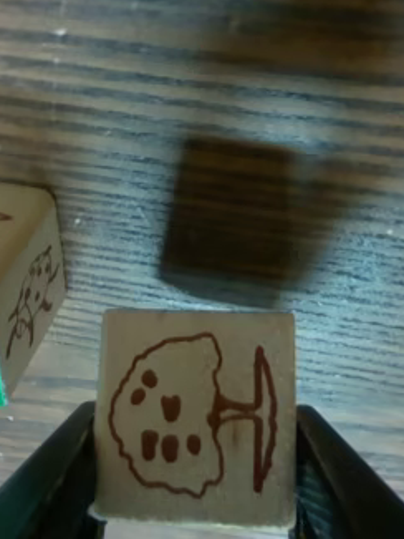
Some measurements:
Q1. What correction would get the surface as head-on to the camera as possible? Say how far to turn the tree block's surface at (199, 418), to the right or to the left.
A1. turn it right by 2°

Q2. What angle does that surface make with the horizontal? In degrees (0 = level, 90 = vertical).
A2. 53°

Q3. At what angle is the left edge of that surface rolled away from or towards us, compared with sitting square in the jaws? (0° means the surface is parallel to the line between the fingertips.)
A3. away by 2°

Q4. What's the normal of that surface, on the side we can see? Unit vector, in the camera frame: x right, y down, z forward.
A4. x=-0.02, y=-0.22, z=-0.98

